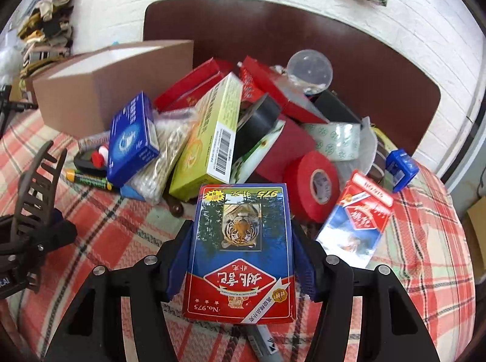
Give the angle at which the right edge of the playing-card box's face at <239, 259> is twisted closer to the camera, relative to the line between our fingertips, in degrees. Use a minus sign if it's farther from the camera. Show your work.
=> Normal (right, down, forward): (-0.08, -0.60, -0.79)
Line between the fingertips: (1.00, 0.00, 0.01)
Result: 5
